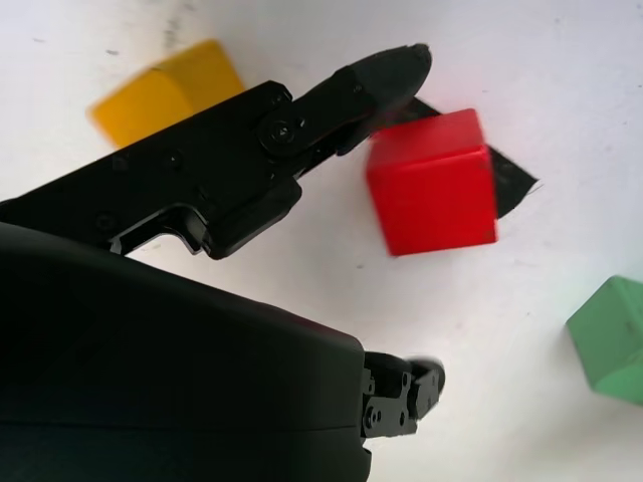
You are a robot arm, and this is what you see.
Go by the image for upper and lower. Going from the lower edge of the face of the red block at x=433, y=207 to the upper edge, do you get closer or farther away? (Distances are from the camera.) Closer
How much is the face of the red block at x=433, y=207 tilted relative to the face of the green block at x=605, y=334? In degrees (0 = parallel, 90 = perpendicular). 87 degrees
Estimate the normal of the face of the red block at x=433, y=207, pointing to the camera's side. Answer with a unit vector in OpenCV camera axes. [-0.23, 0.65, -0.73]
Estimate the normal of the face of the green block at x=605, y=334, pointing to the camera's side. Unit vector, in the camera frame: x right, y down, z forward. [-0.97, -0.25, 0.03]
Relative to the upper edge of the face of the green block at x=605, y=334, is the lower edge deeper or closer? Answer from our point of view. Closer
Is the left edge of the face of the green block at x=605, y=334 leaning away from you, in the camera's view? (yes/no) Yes
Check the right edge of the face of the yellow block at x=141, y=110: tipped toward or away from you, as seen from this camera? Toward
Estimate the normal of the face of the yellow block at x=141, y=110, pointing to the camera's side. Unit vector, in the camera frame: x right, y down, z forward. [-0.22, 0.60, -0.77]
